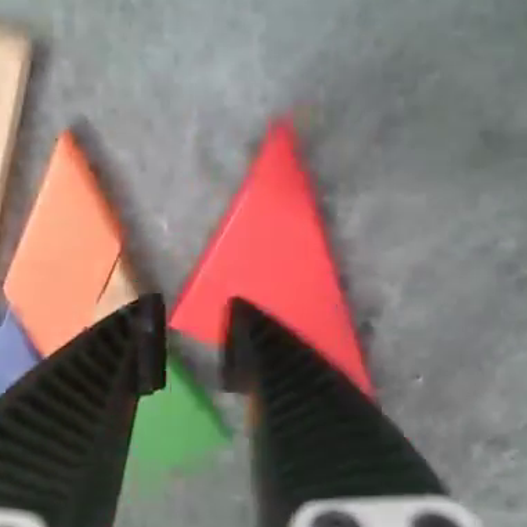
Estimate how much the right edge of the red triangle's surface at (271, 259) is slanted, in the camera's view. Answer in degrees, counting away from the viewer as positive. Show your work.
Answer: Normal (right, down, forward): x=0.05, y=0.47, z=-0.88
Result: 4
